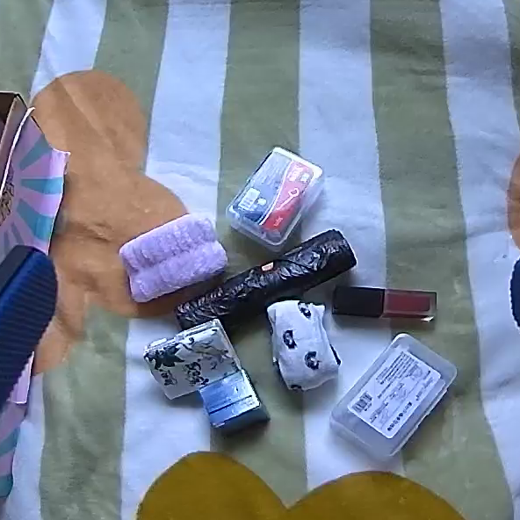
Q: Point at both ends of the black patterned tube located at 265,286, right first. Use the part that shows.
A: 352,248 and 176,321
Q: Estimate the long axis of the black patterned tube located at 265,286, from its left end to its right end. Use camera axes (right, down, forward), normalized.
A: [0.92, -0.39, 0.01]
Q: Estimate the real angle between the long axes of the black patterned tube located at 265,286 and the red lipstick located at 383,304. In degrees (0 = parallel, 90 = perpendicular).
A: 32 degrees
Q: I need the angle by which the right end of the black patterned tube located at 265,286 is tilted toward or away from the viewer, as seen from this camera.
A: 0 degrees
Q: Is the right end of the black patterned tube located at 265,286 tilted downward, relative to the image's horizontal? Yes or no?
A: No
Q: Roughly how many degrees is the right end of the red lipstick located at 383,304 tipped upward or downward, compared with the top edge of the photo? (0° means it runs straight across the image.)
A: 6 degrees down
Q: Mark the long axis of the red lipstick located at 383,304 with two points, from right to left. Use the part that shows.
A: 436,308 and 331,298
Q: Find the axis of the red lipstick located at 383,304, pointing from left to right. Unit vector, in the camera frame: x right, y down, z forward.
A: [0.98, 0.15, -0.09]
